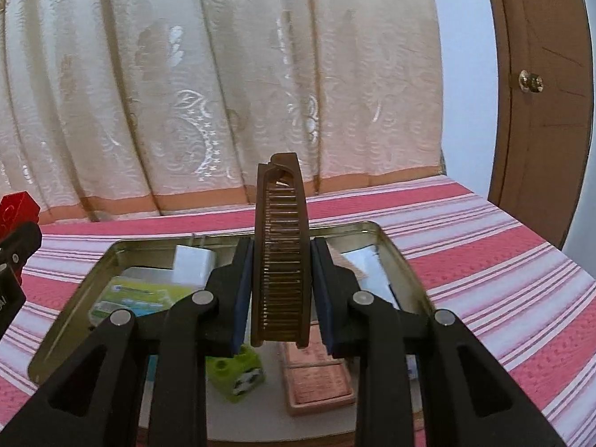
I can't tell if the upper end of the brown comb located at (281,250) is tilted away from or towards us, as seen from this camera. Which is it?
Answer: away
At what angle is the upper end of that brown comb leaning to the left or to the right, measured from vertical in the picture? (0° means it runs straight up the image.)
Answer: left by 1 degree
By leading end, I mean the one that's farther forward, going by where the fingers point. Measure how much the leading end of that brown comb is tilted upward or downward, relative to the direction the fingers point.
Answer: up by 35 degrees
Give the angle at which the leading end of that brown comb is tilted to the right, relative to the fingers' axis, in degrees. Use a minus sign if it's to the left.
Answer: -1
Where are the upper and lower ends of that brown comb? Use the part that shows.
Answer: (279,153) and (282,347)
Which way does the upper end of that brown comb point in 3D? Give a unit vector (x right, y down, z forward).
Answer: x=-0.05, y=-0.86, z=0.51
